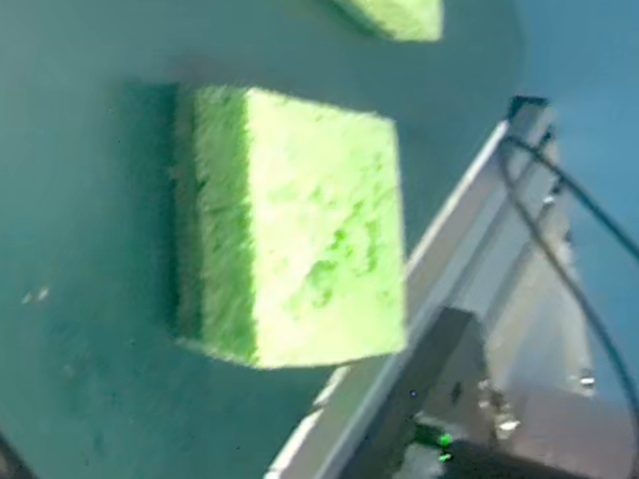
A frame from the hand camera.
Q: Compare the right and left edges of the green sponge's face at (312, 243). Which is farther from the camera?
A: The right edge.
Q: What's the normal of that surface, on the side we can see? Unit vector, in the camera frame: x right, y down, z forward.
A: [0.94, 0.07, -0.32]
